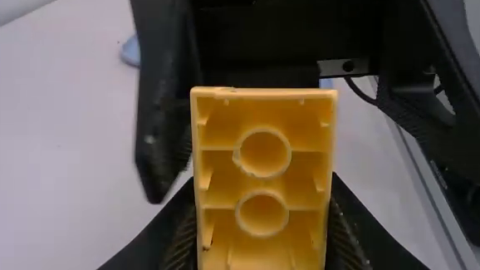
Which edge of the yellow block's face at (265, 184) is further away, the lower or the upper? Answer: Lower.
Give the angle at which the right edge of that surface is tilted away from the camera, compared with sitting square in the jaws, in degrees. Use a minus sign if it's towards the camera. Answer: -1
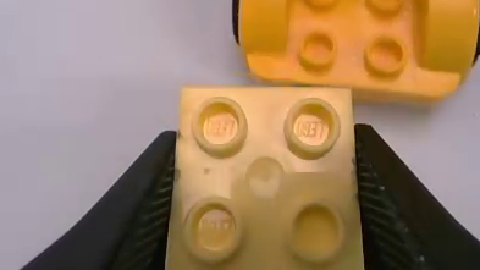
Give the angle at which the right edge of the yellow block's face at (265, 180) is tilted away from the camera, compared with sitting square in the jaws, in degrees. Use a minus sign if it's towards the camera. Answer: -3
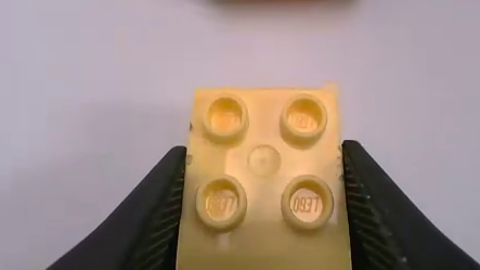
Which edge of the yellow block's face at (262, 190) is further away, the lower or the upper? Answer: Upper.
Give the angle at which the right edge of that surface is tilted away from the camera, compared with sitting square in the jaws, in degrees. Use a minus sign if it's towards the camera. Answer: 3
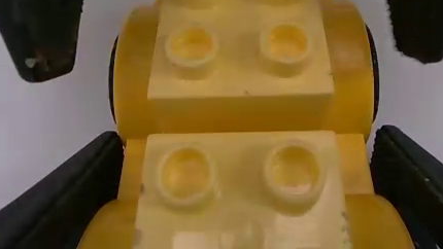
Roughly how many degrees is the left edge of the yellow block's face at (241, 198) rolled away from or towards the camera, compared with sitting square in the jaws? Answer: 1 degree away.
